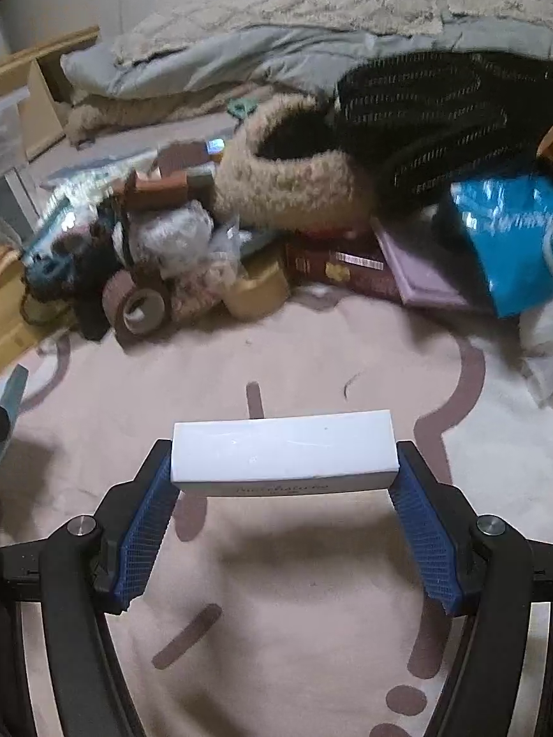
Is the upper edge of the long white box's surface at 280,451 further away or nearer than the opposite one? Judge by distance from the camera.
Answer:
further away
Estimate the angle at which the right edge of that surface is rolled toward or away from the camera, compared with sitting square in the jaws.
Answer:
toward the camera by 4 deg
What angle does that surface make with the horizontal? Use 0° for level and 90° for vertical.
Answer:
12 deg
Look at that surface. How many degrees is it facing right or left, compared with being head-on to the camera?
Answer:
left by 5 deg
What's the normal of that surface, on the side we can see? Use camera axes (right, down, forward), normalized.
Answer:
[-0.09, -0.51, -0.86]
